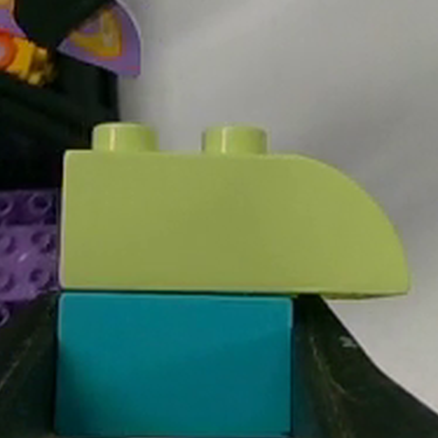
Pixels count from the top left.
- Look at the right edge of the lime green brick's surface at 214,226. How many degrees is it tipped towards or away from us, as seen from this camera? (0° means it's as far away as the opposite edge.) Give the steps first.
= Normal (right, down, forward): [0.04, -0.09, -1.00]
Result: 2 degrees away.
